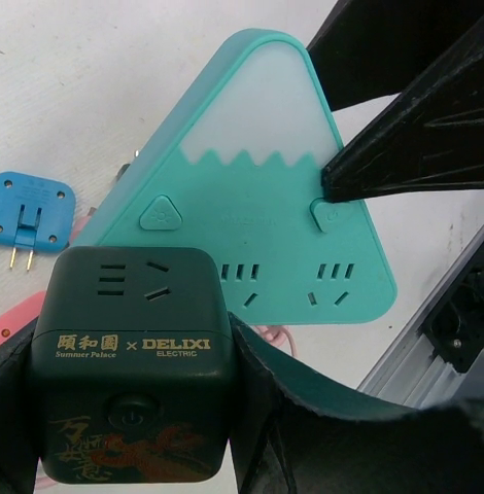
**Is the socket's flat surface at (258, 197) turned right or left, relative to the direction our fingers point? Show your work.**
Normal (right, down, forward): [0.33, 0.42, -0.84]
Fingers: [-0.14, -0.74, 0.66]
Result: right

